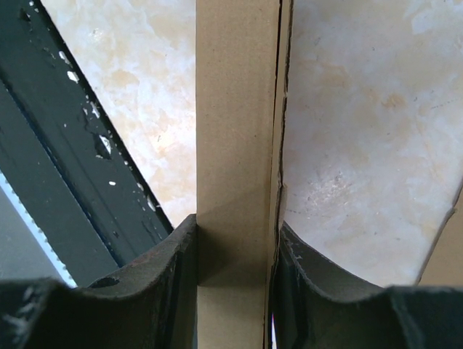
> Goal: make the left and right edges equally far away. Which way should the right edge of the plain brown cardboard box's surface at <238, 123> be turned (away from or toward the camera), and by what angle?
Turn it away from the camera by 13 degrees
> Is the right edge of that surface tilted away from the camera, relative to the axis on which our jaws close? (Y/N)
N
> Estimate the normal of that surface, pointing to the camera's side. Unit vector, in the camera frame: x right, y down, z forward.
x=-0.24, y=0.21, z=-0.95
